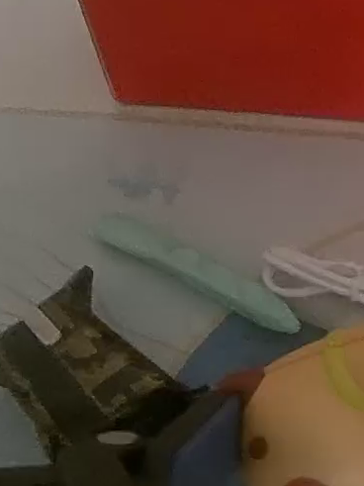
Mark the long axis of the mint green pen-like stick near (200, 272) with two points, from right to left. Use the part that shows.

(300, 326) and (100, 216)

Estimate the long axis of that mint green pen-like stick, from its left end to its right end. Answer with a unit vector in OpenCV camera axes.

(0.68, 0.36, -0.65)

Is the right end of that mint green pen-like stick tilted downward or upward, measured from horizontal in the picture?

Down

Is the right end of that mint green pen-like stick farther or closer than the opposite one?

Closer

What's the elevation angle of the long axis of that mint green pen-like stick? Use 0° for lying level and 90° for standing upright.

2°

